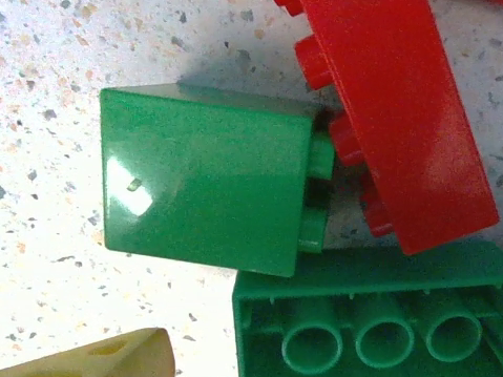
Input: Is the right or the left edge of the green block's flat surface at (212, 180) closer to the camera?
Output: the right edge
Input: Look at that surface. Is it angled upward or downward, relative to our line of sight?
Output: downward
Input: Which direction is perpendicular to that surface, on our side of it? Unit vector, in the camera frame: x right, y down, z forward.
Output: (-0.24, 0.28, -0.93)
